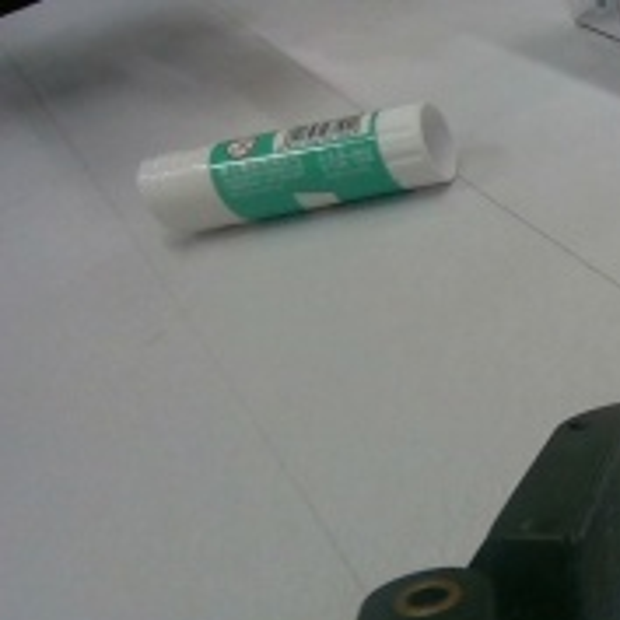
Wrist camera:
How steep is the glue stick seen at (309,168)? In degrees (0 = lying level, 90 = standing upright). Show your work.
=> Ends: left (143,201); right (452,139)
Axis, right to left (right, down, forward): [-0.82, 0.20, 0.54]
Up: [-0.51, -0.68, -0.52]
Result: 0 degrees.
